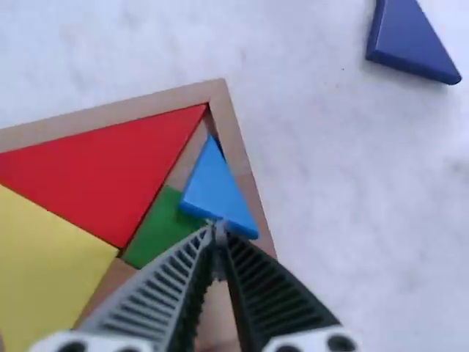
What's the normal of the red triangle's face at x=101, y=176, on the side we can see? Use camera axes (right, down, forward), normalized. (0.12, -0.08, -0.99)
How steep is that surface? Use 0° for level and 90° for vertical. 1 degree
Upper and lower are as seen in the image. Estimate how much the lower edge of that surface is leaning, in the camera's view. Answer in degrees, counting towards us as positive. 5
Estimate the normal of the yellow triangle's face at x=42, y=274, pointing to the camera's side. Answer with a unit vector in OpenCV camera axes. (0.10, -0.07, -0.99)
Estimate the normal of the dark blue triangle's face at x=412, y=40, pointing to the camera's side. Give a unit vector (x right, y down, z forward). (0.11, -0.06, -0.99)
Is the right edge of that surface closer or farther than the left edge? farther
